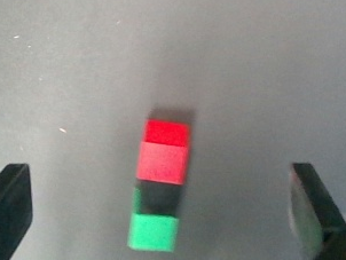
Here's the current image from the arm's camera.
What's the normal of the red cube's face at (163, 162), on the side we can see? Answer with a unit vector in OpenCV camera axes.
[0.00, 0.43, -0.90]
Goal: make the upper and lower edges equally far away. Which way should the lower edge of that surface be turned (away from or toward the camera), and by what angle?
Turn it 29 degrees toward the camera.
